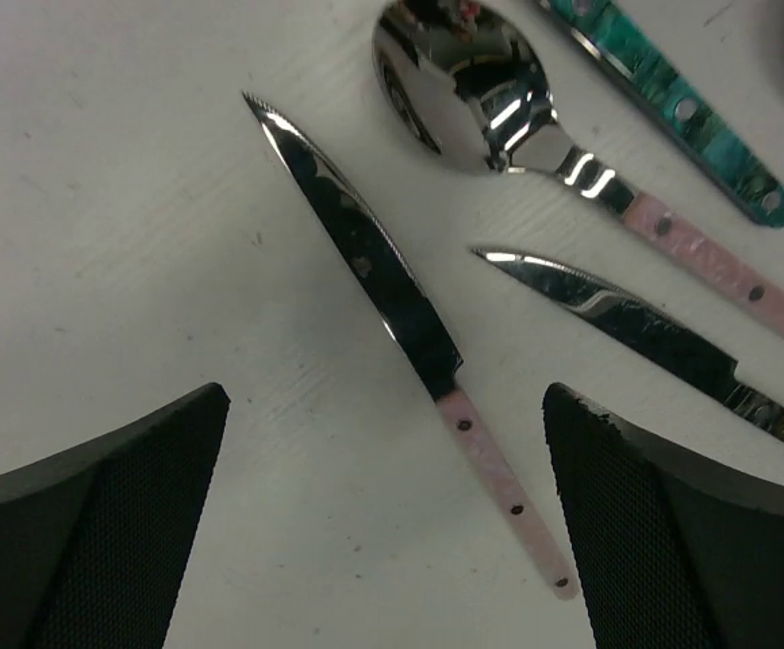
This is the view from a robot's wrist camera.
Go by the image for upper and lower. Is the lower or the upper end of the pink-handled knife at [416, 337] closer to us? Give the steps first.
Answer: Ends: lower [573, 596]; upper [263, 83]
Axis, upper to lower (right, down, forward): (0.50, 0.82, 0.29)
Result: Upper
